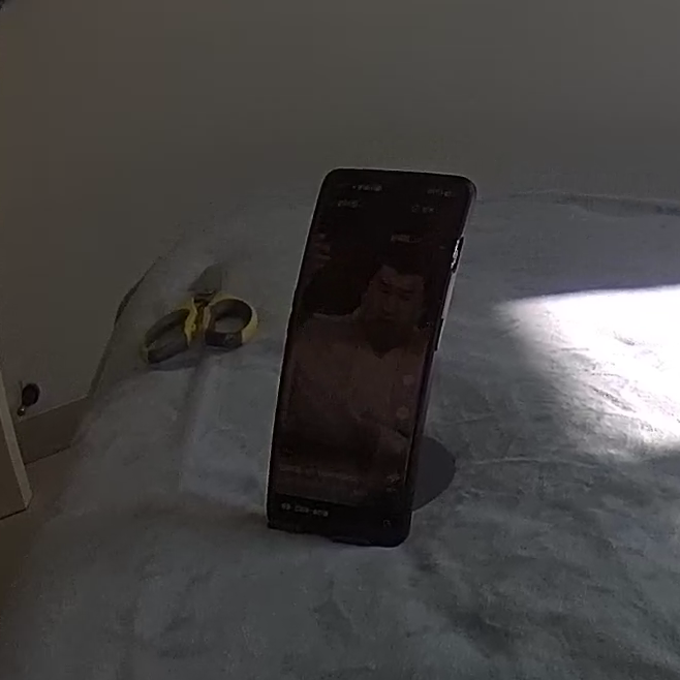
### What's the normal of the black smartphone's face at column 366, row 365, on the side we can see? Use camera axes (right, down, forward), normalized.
x=-0.44, y=-0.02, z=-0.90

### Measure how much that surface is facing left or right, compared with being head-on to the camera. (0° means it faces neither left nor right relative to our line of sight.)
Left by 24°

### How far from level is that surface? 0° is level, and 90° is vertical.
68°

